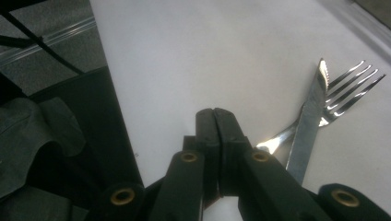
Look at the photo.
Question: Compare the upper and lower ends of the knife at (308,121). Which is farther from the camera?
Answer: Upper.

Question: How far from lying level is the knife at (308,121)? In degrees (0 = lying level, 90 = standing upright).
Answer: 5°.

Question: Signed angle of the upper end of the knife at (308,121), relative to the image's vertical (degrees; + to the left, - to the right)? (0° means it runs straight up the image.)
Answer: -16

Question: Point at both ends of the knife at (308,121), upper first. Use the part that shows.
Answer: (326,59) and (291,180)

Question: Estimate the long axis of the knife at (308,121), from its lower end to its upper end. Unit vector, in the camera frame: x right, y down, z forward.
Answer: [0.46, -0.80, 0.38]

